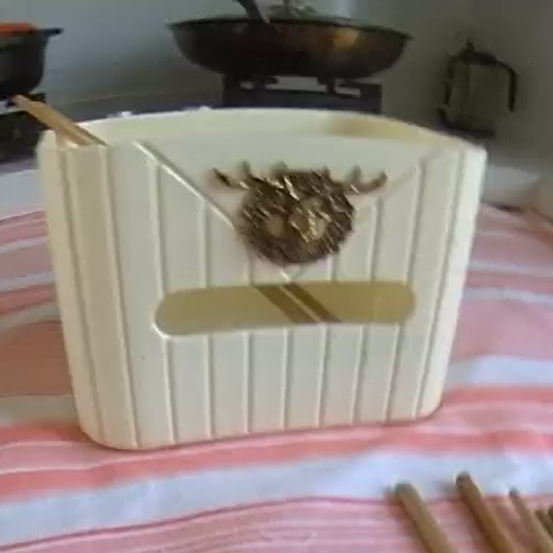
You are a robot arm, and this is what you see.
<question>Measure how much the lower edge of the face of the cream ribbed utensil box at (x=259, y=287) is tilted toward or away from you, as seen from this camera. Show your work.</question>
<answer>Normal (right, down, forward): x=0.26, y=0.33, z=-0.91
Result: away by 21°</answer>
